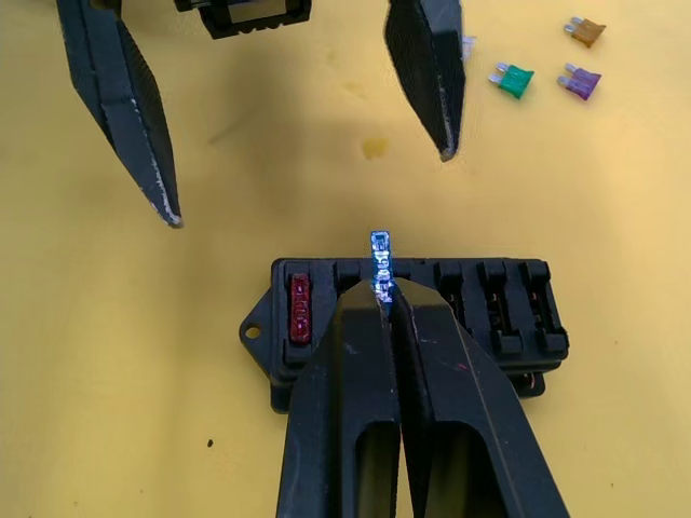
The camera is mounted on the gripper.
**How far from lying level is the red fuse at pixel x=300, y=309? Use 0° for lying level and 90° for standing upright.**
3 deg

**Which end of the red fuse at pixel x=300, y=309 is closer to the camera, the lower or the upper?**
lower

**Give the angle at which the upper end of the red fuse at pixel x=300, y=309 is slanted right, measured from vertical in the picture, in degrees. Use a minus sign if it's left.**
0

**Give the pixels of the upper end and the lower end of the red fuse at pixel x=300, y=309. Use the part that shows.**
x=300, y=274 and x=300, y=344

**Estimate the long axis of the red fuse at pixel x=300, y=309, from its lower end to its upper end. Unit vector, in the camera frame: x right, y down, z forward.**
x=-0.05, y=-0.90, z=0.43

